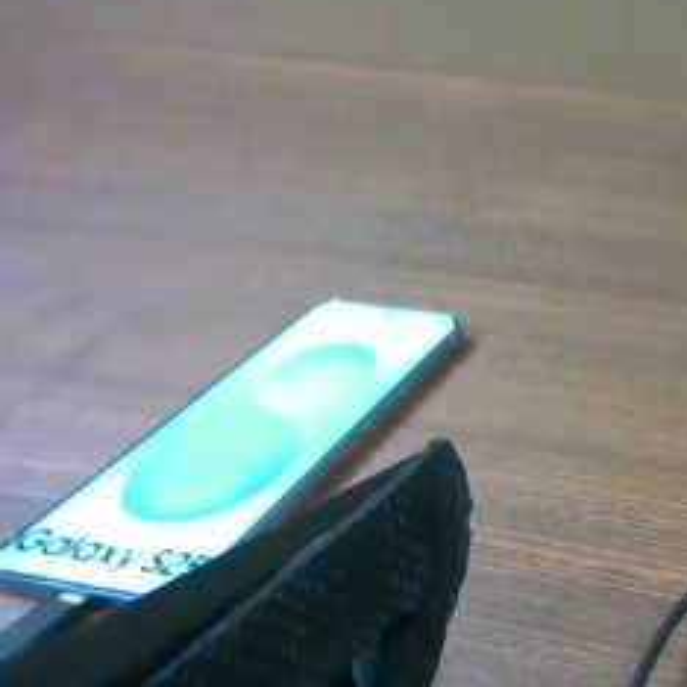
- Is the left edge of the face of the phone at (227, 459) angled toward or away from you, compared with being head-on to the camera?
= away from me
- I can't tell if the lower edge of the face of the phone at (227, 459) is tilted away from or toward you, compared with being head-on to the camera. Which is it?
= toward me
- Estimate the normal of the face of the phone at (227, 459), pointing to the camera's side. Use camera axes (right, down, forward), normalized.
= (-0.22, -0.81, -0.54)
